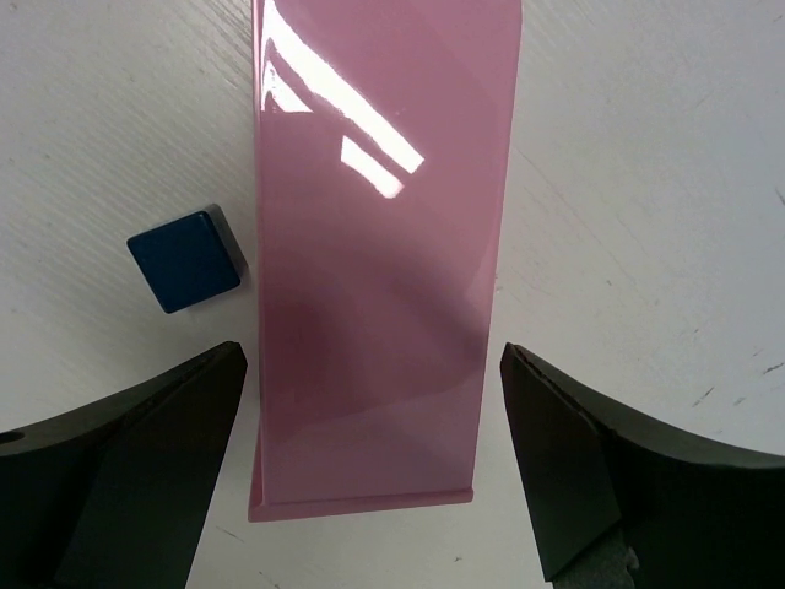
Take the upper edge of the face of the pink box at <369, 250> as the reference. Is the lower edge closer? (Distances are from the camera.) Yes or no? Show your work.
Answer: Normal (right, down, forward): (0.20, 0.26, -0.94)
Result: No
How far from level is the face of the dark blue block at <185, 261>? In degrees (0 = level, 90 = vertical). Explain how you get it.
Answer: Normal (right, down, forward): (0.17, 0.25, -0.95)
Up: (0.17, 0.27, -0.95)
Result: 1 deg
